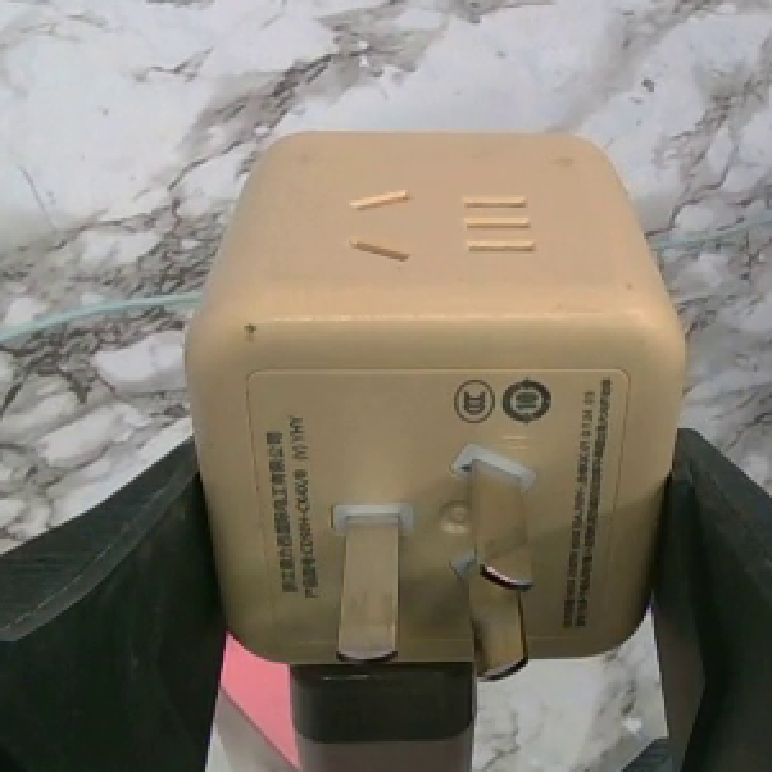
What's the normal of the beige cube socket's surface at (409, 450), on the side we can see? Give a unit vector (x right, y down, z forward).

[-0.01, 0.53, -0.85]

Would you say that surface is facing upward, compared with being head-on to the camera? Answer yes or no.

No.

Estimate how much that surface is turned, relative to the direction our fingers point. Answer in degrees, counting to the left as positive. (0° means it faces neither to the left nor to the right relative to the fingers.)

-5

